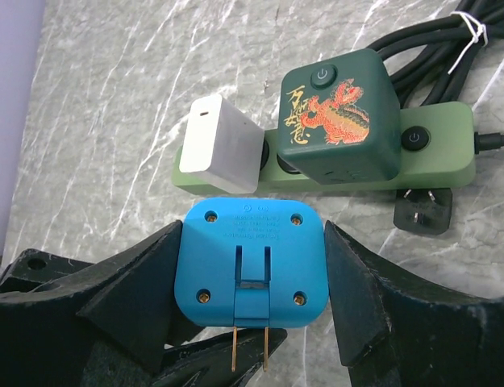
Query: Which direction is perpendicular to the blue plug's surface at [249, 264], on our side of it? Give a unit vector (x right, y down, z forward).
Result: (-0.01, -0.44, -0.90)
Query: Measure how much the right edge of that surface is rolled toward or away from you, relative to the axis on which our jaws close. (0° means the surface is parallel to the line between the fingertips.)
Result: away from me by 2 degrees
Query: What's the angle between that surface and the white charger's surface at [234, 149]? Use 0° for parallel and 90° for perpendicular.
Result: 59 degrees
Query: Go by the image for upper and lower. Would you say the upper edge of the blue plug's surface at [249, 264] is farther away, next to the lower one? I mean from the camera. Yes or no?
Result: yes
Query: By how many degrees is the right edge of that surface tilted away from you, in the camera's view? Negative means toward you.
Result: -1
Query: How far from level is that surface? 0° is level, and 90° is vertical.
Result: 38 degrees
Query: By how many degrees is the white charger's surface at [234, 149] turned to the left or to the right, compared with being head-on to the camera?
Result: to the right by 51 degrees
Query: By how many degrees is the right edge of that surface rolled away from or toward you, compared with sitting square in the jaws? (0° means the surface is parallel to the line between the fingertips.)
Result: away from me by 57 degrees
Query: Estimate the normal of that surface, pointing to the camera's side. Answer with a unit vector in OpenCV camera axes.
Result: (0.81, 0.01, -0.59)
